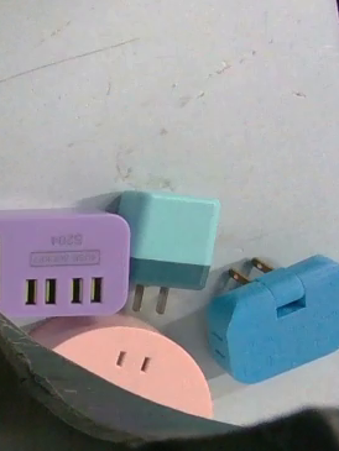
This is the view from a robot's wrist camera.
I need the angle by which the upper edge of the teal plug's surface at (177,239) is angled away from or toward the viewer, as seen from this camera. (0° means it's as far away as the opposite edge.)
7° toward

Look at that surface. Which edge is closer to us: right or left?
left

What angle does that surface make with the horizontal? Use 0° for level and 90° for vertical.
3°

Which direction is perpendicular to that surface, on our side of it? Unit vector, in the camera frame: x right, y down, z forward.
x=0.48, y=0.09, z=-0.87

